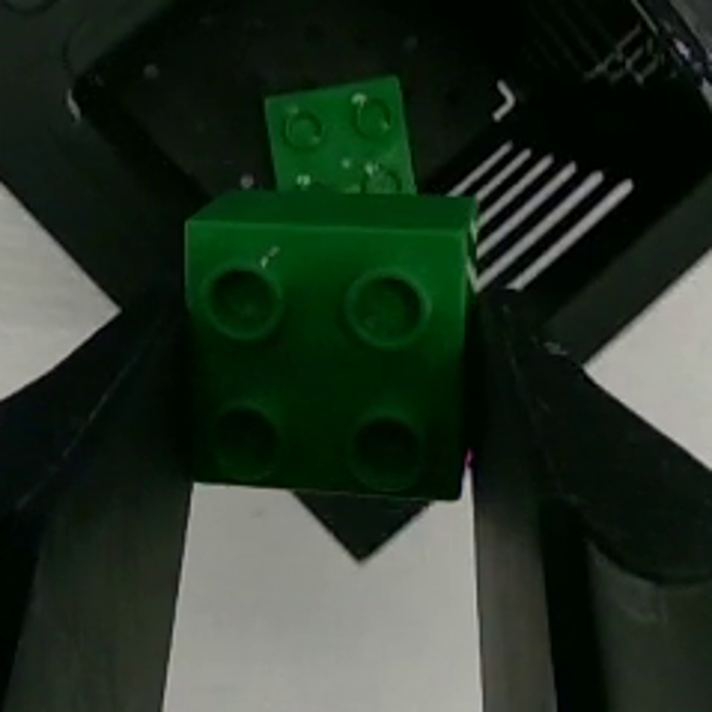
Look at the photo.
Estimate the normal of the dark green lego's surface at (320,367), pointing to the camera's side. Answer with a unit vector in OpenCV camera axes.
x=-0.14, y=0.33, z=-0.93

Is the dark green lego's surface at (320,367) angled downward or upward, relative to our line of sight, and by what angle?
20 deg down

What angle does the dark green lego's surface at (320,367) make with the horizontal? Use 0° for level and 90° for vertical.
20 deg

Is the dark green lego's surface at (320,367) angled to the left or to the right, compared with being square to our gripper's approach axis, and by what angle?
9 deg left

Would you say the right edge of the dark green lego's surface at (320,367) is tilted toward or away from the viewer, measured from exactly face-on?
toward

